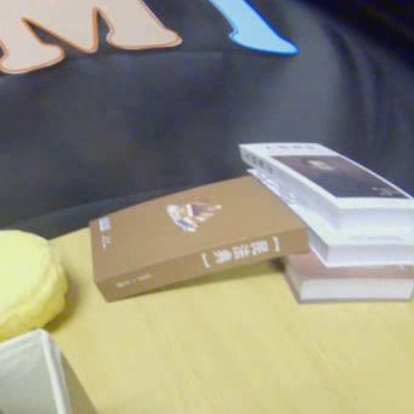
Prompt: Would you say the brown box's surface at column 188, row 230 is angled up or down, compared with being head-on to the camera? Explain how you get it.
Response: Normal (right, down, forward): (-0.23, -0.85, -0.48)
Result: Up.

